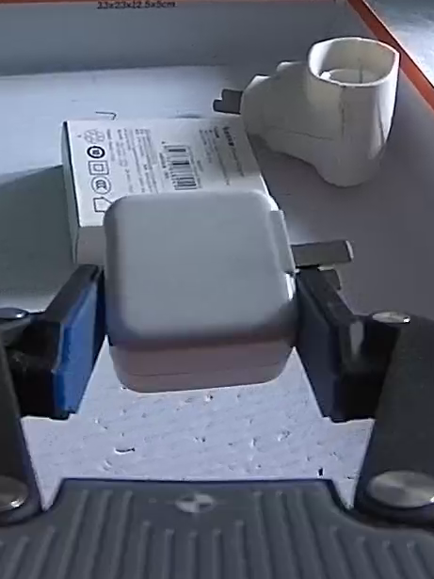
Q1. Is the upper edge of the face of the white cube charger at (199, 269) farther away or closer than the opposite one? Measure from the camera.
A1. Farther away

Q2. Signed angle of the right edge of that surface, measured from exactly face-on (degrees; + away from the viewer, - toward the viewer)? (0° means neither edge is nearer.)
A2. 1

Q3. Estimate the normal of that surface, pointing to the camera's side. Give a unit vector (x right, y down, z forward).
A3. [0.03, -0.53, -0.84]

